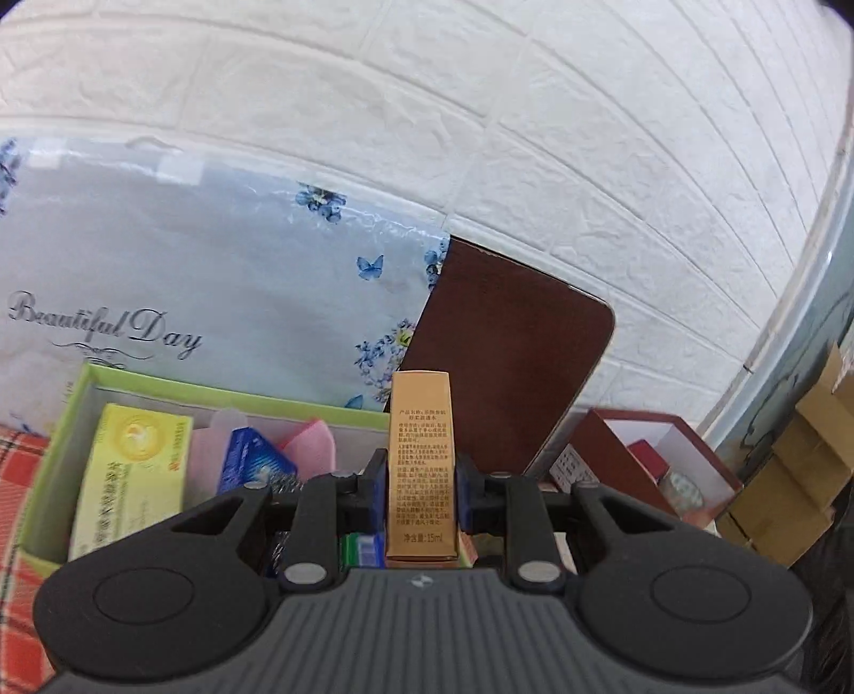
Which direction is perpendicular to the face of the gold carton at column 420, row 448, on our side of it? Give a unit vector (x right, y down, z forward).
[-0.05, -0.70, -0.71]
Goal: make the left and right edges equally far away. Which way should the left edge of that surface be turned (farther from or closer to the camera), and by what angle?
Turn it 4 degrees closer to the camera
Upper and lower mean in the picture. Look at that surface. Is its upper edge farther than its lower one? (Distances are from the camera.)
Yep
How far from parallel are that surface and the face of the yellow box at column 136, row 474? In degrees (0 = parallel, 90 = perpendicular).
28 degrees
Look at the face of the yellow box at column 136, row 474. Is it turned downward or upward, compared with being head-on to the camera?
Up
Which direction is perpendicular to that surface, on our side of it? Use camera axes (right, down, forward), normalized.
[0.40, -0.74, -0.54]
